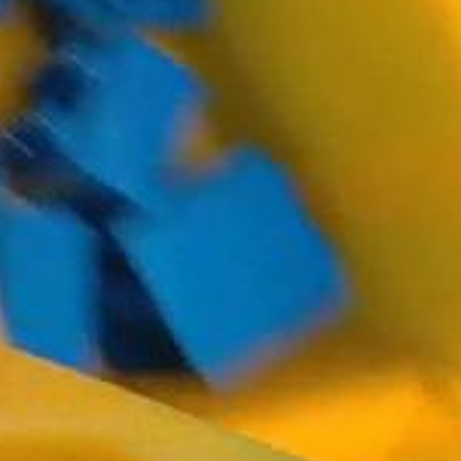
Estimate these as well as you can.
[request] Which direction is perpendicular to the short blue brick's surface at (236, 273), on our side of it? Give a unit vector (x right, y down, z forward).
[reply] x=0.57, y=-0.12, z=-0.81
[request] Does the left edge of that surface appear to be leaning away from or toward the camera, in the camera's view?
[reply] Toward.
